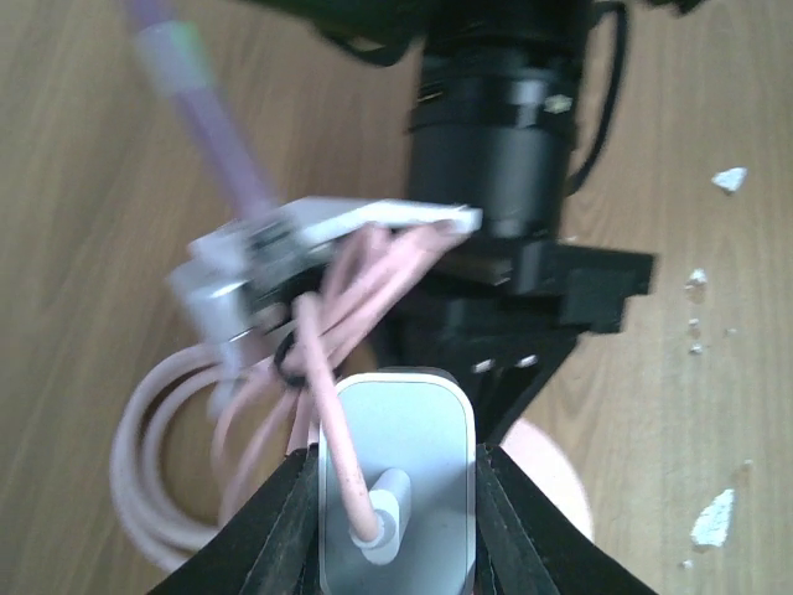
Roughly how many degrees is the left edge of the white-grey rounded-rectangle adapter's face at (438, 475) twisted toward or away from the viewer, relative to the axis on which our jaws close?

Away by 9 deg

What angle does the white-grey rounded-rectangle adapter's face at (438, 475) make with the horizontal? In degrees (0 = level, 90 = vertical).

11 deg

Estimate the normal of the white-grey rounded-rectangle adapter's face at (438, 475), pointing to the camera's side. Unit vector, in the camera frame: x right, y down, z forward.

(-0.16, -0.15, -0.98)

